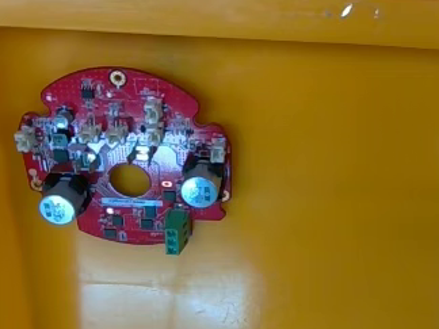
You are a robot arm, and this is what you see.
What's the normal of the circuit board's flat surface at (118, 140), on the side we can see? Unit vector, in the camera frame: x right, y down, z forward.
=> x=-0.12, y=0.51, z=-0.85
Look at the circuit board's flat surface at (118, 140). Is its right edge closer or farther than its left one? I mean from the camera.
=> Closer.
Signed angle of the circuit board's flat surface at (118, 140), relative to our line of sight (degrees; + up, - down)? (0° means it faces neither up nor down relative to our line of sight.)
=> -30
